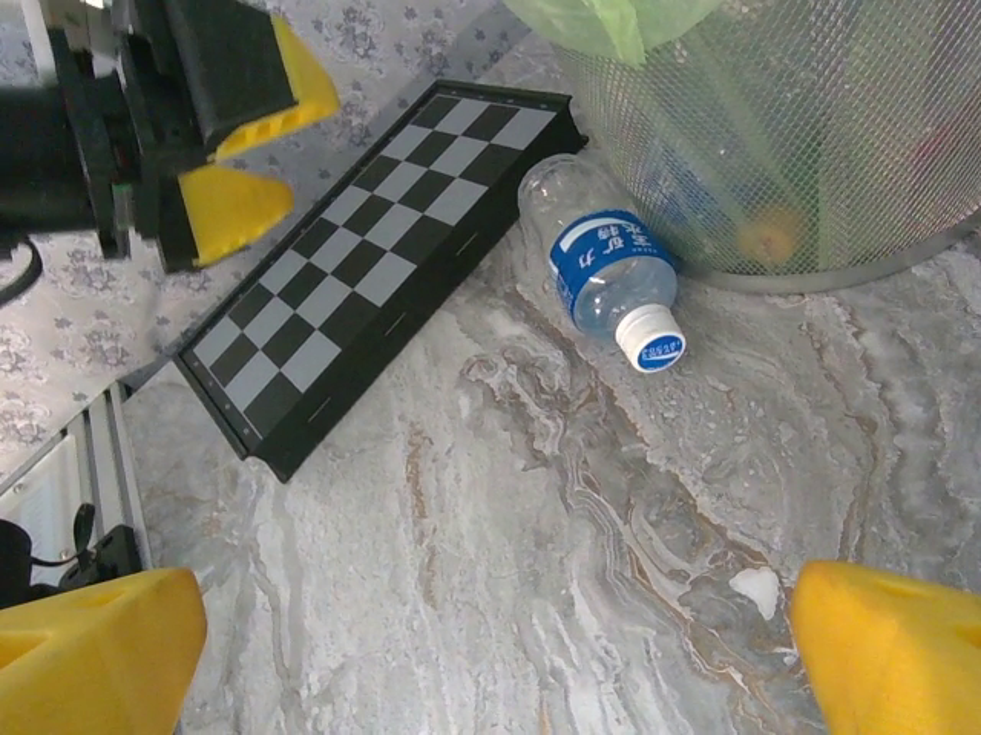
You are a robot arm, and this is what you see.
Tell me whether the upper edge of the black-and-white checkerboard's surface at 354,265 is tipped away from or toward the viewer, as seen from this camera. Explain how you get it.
Normal (right, down, forward): (-0.44, -0.52, -0.73)
Result: away

